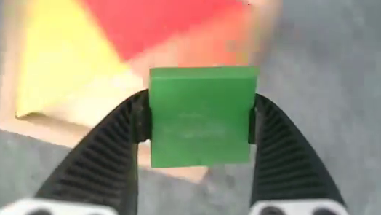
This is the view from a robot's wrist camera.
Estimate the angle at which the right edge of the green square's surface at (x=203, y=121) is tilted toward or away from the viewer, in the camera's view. 5 deg away.
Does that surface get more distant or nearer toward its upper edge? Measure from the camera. Nearer.
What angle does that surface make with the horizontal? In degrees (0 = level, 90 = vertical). 6 deg.
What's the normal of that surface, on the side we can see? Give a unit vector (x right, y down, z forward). (0.04, 0.44, -0.90)
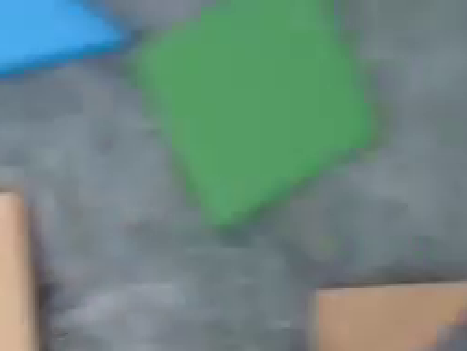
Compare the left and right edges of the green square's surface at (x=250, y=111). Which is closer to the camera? Left.
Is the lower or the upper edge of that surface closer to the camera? Lower.
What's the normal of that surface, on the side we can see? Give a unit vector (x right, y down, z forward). (0.17, -0.13, -0.98)
